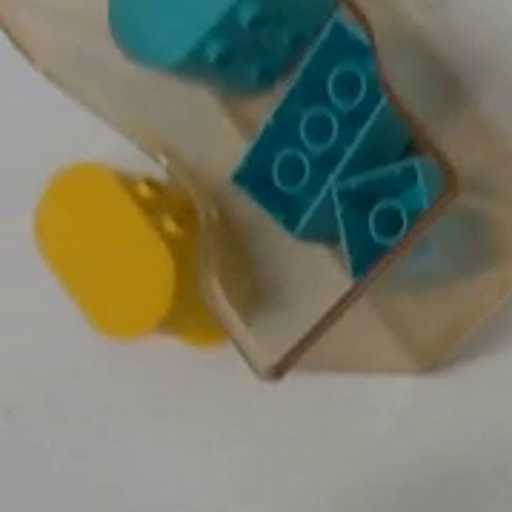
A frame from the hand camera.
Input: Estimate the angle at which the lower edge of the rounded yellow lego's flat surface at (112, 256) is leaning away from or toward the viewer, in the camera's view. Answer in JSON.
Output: {"direction": "toward", "degrees": 10}
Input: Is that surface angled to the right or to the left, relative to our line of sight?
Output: Left
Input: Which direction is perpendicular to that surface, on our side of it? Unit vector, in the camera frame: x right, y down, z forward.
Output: [-0.69, -0.13, -0.72]
